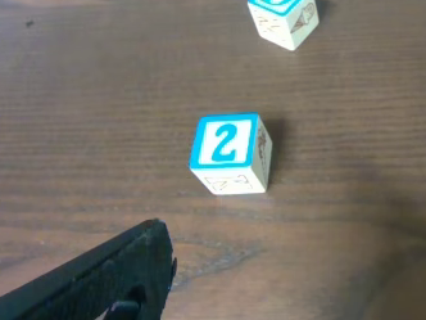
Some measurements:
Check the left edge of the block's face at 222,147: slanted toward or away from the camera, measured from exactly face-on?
away from the camera
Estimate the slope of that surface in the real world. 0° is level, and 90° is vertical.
3°
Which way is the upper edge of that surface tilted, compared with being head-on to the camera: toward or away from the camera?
away from the camera
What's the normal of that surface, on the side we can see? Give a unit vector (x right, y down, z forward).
(-0.36, -0.40, -0.84)
